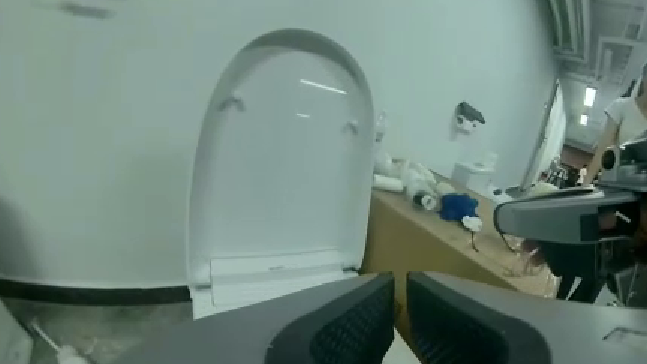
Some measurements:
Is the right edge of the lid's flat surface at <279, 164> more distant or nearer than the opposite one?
More distant
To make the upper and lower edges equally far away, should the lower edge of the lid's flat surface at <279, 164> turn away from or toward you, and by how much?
Turn it 10 deg toward me
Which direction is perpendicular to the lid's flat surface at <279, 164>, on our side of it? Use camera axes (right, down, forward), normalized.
[0.39, 0.24, -0.89]
